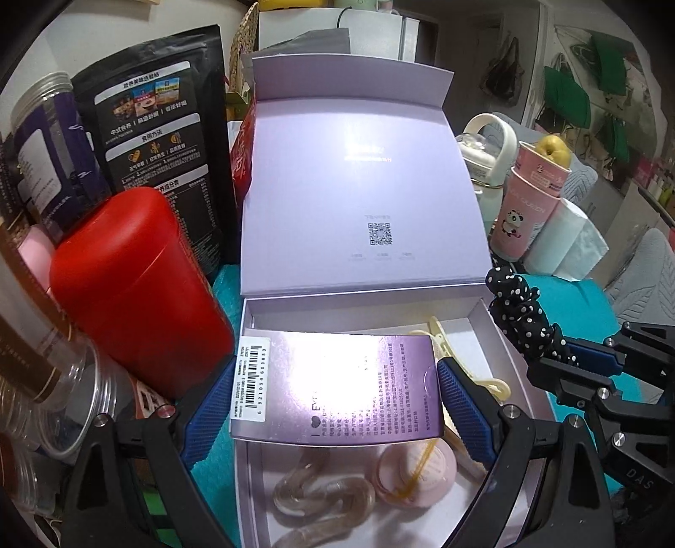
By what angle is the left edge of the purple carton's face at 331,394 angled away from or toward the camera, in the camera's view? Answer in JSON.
{"direction": "toward", "degrees": 5}
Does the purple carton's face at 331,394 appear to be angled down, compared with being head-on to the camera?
No
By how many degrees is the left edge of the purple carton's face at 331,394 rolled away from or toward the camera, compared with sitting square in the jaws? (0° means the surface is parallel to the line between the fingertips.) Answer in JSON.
{"direction": "toward", "degrees": 5}
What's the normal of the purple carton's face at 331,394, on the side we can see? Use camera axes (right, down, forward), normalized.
x=0.11, y=-0.59, z=-0.80
